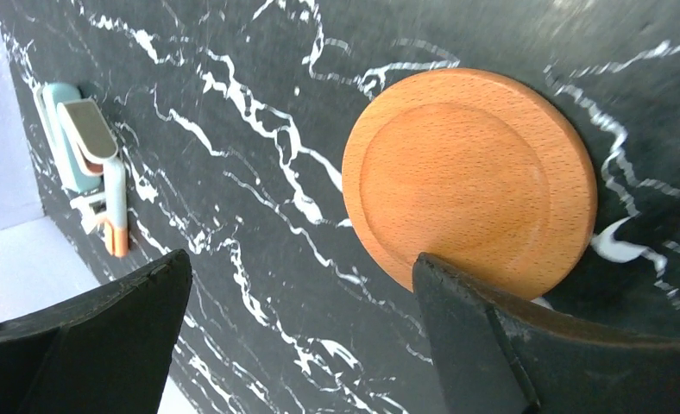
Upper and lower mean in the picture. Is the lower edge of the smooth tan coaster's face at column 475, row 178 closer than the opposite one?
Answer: no
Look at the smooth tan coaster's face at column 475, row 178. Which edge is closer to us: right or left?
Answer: the right edge
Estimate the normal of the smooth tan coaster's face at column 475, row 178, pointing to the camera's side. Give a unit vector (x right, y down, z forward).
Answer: [-0.59, 0.30, -0.75]
